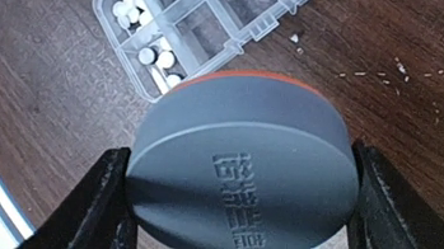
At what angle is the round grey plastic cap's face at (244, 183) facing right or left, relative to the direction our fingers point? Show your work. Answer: Normal (right, down, forward): x=-0.03, y=0.62, z=-0.78
Fingers: x=0.03, y=-0.74, z=0.67
Result: 0 degrees
